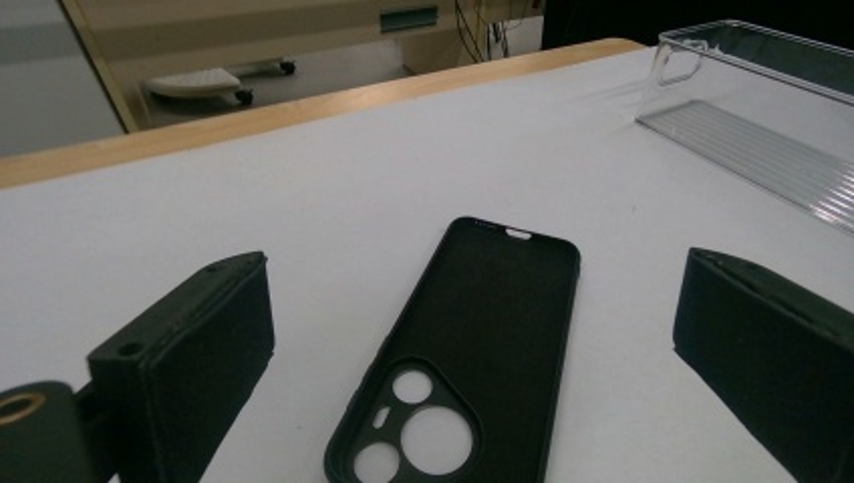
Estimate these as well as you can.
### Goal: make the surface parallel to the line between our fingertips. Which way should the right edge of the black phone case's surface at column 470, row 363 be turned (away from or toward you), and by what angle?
0 deg.

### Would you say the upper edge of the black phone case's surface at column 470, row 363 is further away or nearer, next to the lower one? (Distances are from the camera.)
Further away.

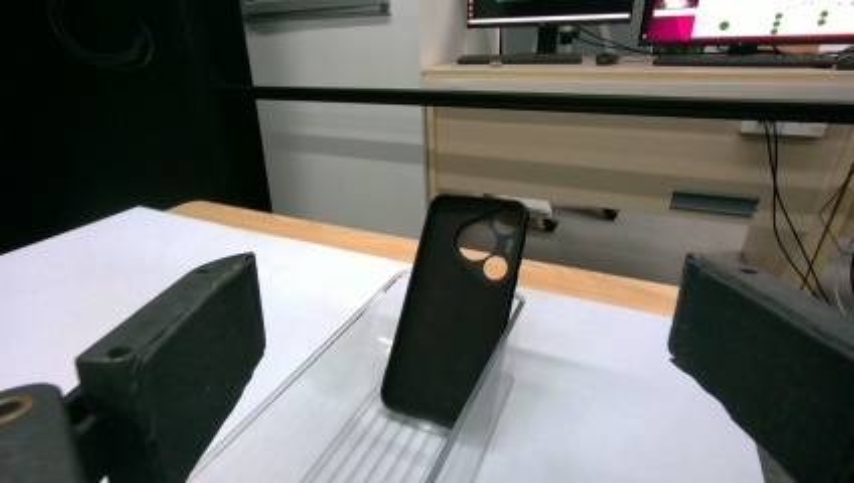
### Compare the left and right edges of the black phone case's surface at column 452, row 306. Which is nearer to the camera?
Right.

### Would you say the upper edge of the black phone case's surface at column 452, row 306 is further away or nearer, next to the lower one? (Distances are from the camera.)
Further away.

